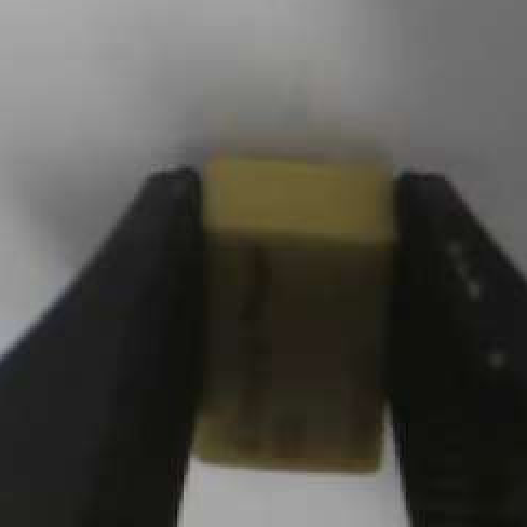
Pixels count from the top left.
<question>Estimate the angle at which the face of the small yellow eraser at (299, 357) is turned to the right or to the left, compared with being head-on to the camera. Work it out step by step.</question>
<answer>Normal (right, down, forward): [-0.06, 0.58, -0.82]
Result: To the left by 2 degrees</answer>
